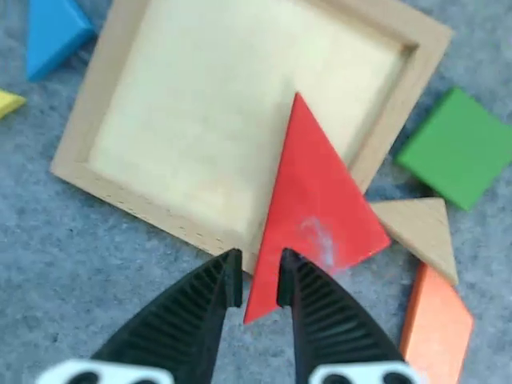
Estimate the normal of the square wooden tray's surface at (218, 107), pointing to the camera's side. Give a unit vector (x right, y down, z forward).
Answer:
(-0.07, 0.15, -0.99)
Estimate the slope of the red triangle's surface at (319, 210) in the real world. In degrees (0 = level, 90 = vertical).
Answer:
3°
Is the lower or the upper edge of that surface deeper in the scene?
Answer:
lower
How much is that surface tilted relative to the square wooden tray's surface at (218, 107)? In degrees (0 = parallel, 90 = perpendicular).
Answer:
5°
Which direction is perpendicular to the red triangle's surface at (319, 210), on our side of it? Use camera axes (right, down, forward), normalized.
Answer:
(-0.10, 0.23, -0.97)
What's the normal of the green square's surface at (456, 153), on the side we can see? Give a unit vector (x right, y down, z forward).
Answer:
(-0.10, 0.17, -0.98)
